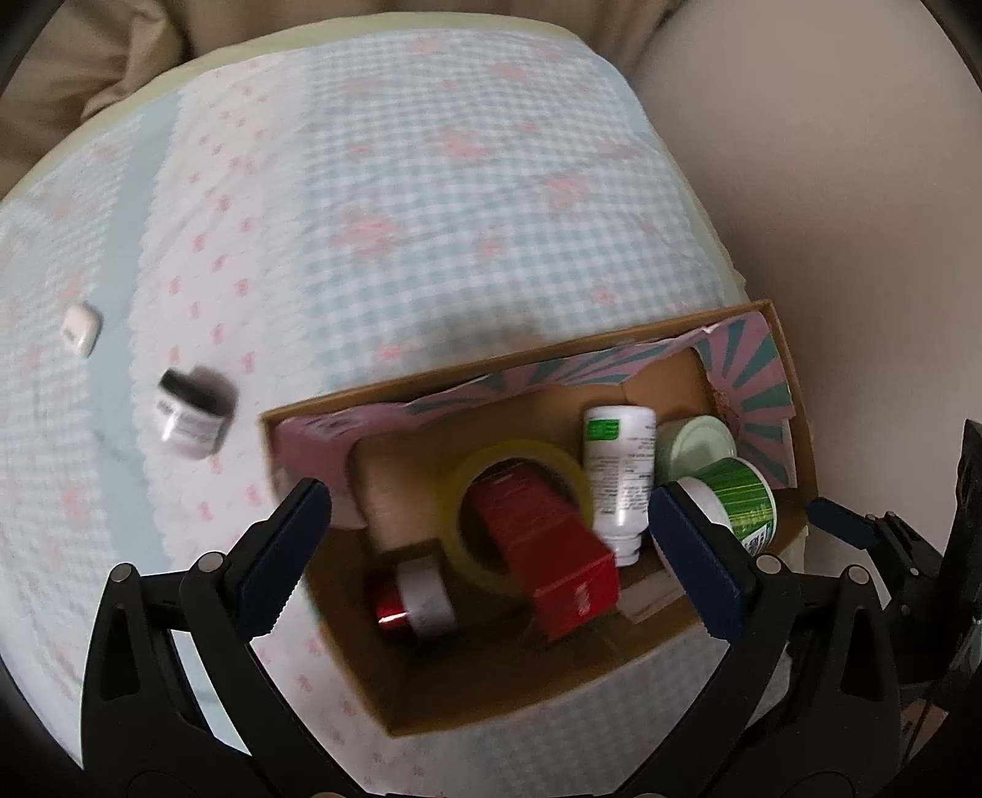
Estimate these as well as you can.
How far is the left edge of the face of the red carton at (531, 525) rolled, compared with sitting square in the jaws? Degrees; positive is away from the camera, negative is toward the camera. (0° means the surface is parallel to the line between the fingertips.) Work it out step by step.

Normal (right, down, forward): (-0.31, -0.85, -0.42)
Line between the fingertips: (1.00, 0.01, 0.02)
Result: 19

